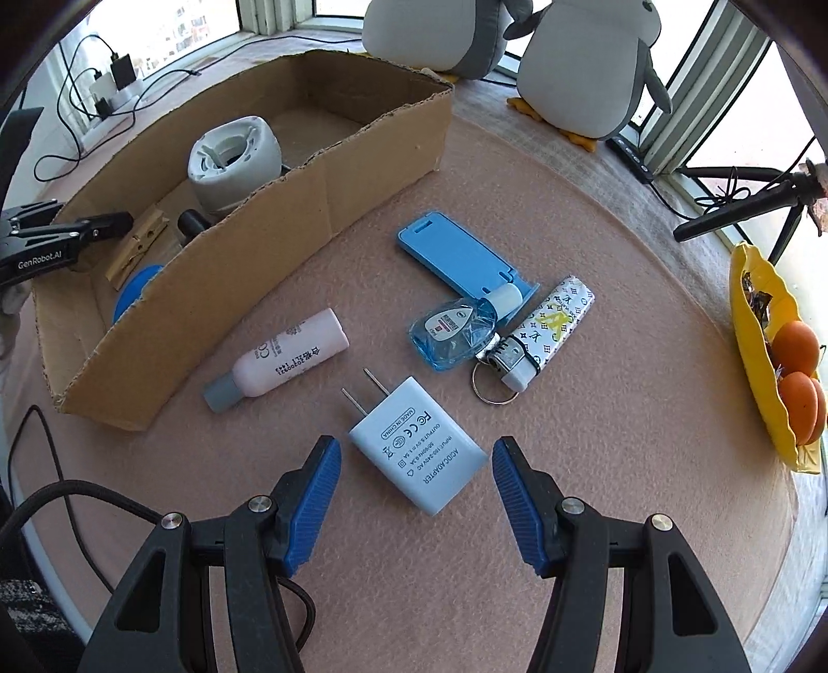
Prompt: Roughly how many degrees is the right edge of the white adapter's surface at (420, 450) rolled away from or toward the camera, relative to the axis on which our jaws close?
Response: away from the camera by 6 degrees

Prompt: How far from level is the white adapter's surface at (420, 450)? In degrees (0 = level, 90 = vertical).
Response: 1 degree

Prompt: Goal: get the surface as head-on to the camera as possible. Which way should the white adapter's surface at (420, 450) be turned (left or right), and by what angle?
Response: turn it left by 7 degrees

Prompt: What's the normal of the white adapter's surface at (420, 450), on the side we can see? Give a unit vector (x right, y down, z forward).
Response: x=0.10, y=-0.35, z=-0.93

